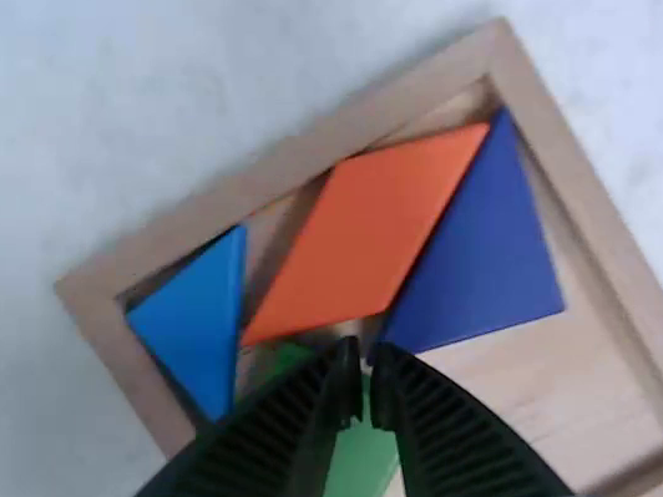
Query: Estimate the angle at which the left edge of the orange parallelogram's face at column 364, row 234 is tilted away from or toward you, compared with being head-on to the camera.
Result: 2° away
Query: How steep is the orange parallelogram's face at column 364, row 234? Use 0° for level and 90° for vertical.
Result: 2°
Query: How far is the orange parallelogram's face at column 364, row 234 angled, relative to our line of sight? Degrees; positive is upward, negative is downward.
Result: -4
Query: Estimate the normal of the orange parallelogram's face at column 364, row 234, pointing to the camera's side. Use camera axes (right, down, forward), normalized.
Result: x=-0.09, y=0.09, z=-0.99
